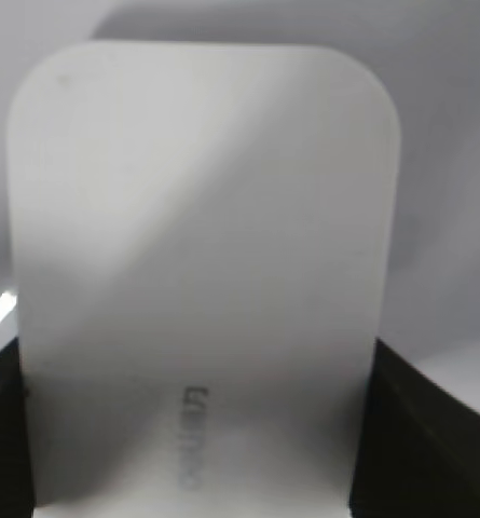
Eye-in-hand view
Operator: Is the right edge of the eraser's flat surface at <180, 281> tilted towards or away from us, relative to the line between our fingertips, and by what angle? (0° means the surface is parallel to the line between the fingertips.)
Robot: towards by 3°
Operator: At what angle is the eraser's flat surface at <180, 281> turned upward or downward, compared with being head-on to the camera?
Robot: down by 18°
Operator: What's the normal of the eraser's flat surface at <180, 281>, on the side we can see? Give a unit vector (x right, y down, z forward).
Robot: [0.05, 0.27, -0.96]
